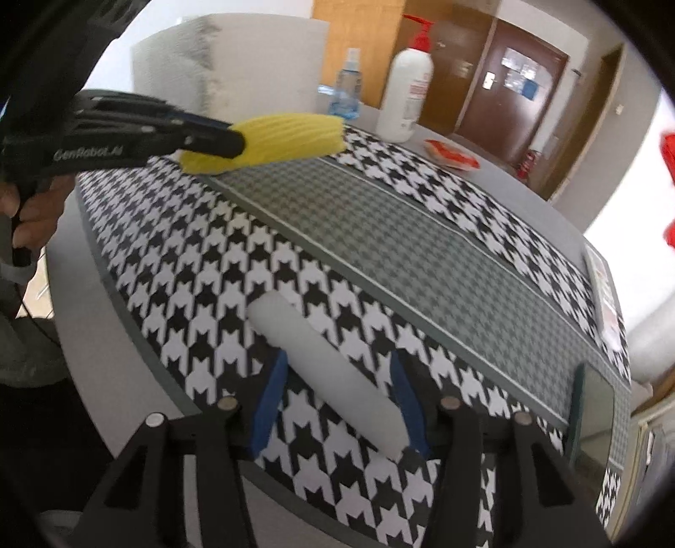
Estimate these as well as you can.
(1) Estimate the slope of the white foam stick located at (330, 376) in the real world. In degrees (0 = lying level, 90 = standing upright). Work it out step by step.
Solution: Ends: lower (407, 448); upper (258, 297)
Axis, upper to lower (right, down, forward): x=0.69, y=0.64, z=-0.34
Up: x=0.15, y=-0.61, z=-0.78
Result: 1 degree
